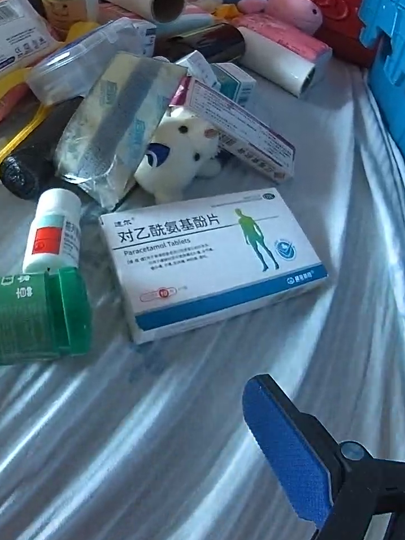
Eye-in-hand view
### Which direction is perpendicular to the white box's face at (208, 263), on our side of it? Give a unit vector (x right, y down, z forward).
[0.26, -0.50, -0.83]

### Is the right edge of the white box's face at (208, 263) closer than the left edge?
No.

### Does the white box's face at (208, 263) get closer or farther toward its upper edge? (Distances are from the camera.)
Farther.

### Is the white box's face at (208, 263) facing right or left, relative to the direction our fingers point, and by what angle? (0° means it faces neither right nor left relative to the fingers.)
1 deg right.

